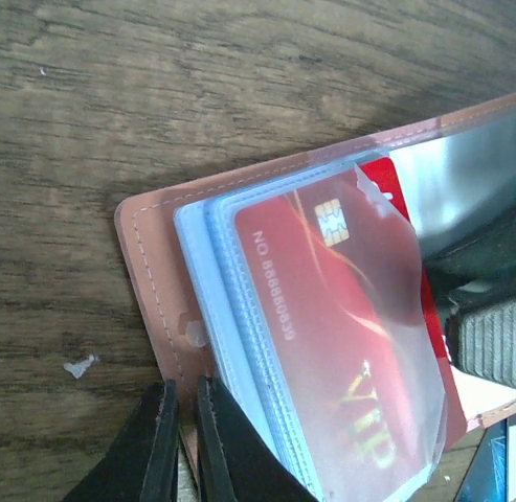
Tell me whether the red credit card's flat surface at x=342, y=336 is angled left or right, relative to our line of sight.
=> Right
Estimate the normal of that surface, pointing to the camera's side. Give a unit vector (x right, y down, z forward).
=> (0.52, -0.06, -0.85)
